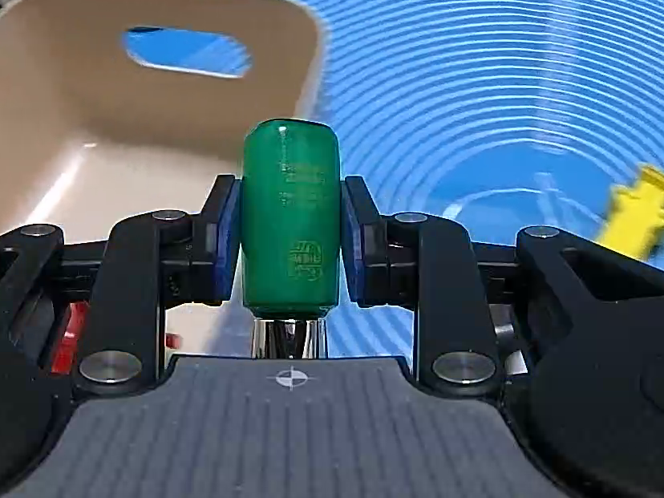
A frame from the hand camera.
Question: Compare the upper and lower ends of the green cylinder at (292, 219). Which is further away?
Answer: the upper end

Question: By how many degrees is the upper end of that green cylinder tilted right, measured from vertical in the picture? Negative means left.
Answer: 0

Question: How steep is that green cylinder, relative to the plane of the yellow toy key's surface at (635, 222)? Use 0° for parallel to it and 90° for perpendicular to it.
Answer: 20°

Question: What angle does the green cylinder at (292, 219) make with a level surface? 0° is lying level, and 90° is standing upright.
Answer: 18°

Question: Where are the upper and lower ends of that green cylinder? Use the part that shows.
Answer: (292, 119) and (292, 318)

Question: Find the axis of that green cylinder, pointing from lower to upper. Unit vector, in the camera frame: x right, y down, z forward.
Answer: (-0.03, -0.98, 0.22)

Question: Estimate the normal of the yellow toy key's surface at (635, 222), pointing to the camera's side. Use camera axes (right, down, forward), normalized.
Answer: (-0.02, -0.54, -0.84)

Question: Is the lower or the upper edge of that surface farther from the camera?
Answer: the upper edge

